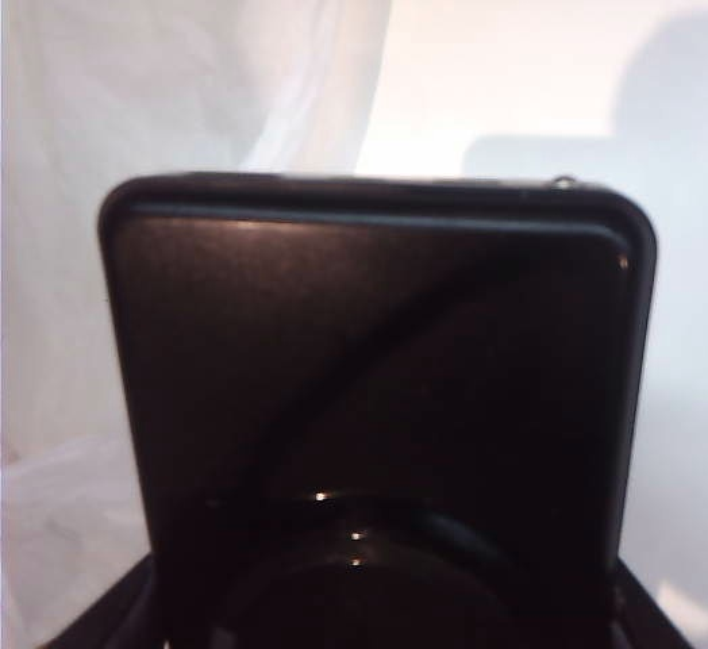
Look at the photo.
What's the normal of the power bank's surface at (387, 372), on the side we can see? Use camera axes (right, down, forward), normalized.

x=-0.23, y=0.29, z=-0.93

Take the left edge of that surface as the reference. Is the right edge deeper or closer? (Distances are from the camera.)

Closer

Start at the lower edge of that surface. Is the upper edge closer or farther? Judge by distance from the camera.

Closer

